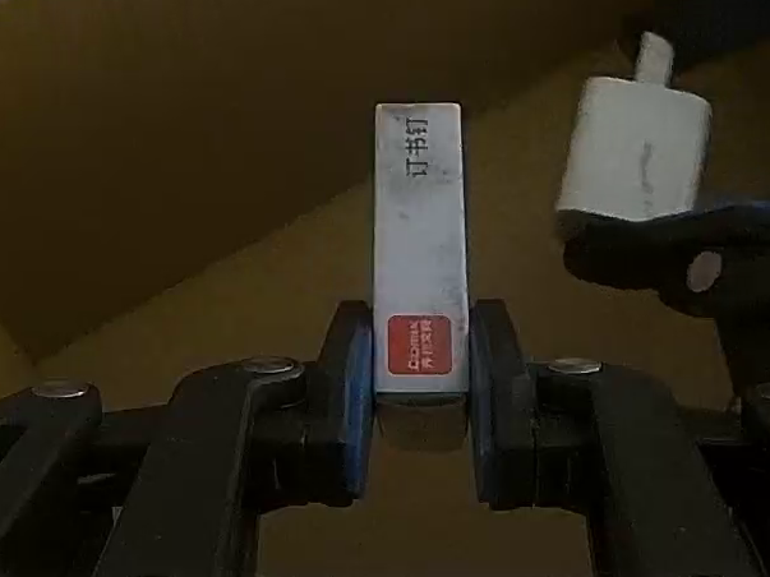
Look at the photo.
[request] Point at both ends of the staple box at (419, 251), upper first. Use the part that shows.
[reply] (422, 104) and (416, 398)
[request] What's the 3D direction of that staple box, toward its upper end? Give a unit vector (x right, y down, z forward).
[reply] (0.04, -0.90, 0.44)
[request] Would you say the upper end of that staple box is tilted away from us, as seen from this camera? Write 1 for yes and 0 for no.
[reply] 1
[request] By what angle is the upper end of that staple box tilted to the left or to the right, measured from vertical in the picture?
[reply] right by 1°
